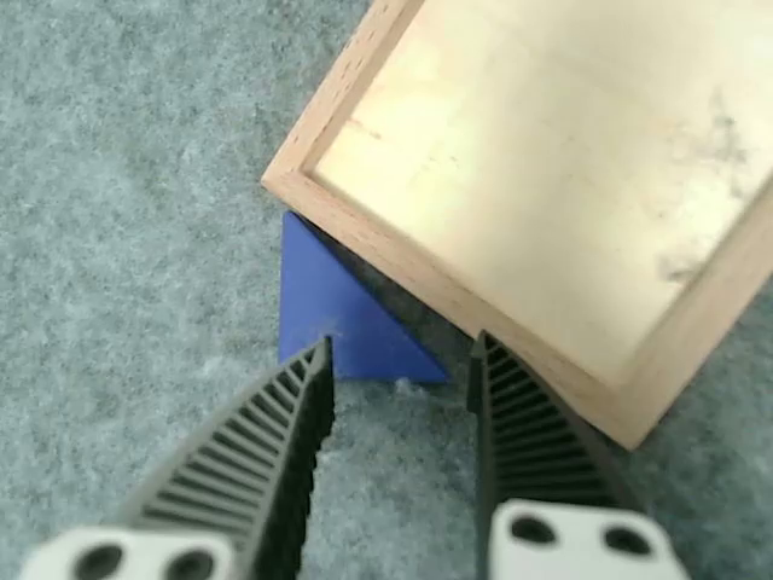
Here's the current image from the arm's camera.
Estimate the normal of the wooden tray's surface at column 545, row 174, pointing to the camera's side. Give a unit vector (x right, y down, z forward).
(-0.24, -0.04, -0.97)

